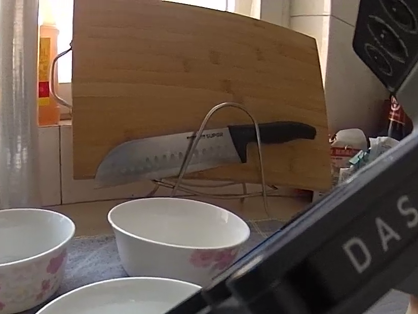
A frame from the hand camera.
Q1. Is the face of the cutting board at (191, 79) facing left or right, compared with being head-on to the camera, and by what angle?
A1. Right by 24°

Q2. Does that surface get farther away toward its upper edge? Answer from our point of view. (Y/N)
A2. Y

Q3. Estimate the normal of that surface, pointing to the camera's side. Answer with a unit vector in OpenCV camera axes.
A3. x=0.42, y=-0.18, z=-0.89

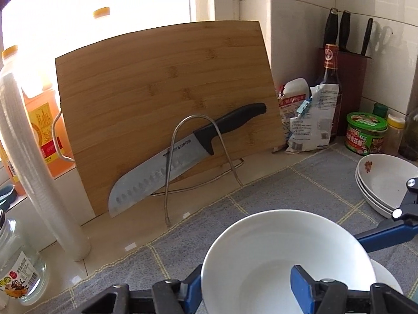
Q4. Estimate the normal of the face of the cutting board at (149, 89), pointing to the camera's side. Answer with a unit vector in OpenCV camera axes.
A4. x=0.36, y=0.04, z=-0.93

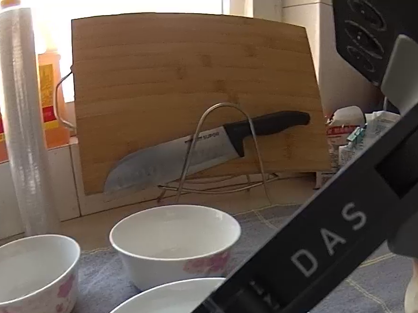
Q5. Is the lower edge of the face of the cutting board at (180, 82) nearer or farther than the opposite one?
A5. Nearer

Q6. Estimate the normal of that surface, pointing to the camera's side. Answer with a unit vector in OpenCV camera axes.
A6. x=0.33, y=-0.18, z=-0.93

